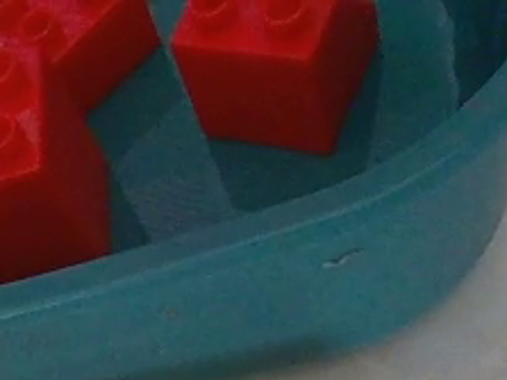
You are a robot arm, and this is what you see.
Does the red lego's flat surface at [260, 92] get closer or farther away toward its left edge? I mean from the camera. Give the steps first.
Normal (right, down, forward): [-0.34, 0.79, -0.51]
Result: farther away

